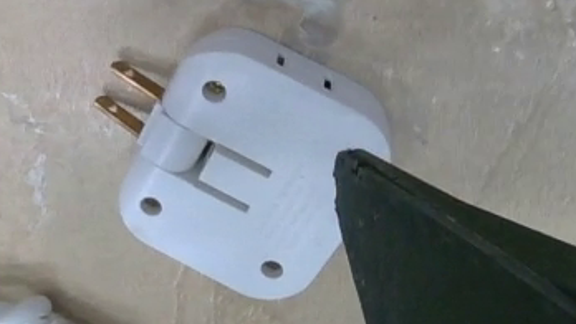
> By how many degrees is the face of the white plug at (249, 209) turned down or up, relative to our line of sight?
down by 34°
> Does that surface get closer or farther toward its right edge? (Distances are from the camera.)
closer
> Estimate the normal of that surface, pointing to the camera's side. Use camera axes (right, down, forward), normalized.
(-0.08, 0.50, -0.86)
